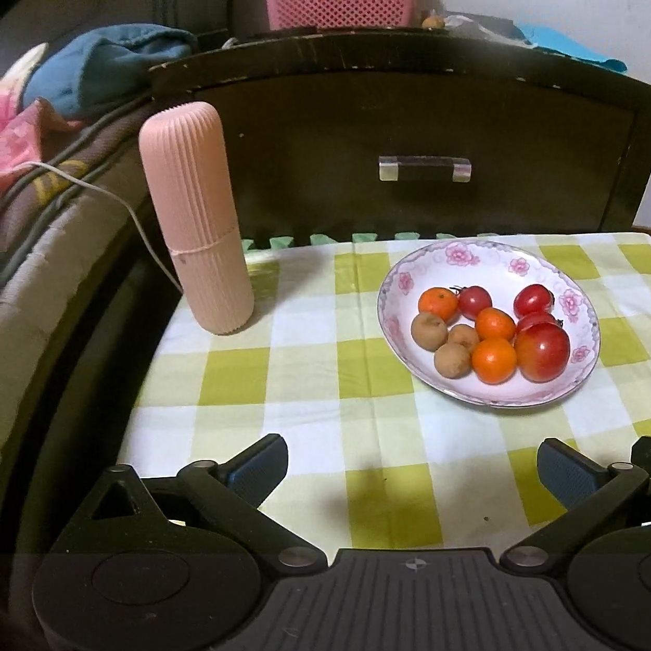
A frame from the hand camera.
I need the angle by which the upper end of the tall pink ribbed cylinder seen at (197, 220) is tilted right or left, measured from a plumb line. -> right by 5 degrees
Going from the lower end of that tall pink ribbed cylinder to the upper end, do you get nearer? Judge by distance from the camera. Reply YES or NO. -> YES
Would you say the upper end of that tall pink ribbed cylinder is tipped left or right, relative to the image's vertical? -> left
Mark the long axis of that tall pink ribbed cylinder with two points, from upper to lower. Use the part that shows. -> (178, 105) and (227, 333)
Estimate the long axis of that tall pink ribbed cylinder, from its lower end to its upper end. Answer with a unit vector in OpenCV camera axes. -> (-0.05, -0.70, -0.71)
